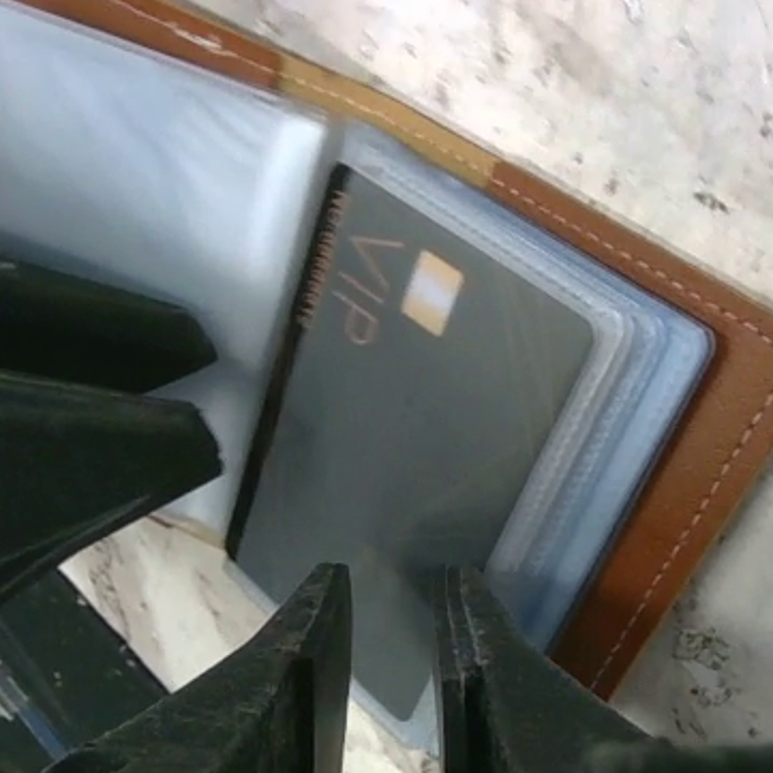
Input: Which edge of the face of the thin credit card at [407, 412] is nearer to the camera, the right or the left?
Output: The right edge.
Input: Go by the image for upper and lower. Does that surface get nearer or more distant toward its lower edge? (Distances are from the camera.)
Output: More distant.
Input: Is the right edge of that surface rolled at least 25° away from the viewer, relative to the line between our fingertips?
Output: No.
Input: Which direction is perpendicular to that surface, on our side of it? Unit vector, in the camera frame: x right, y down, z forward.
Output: x=-0.65, y=0.15, z=-0.75
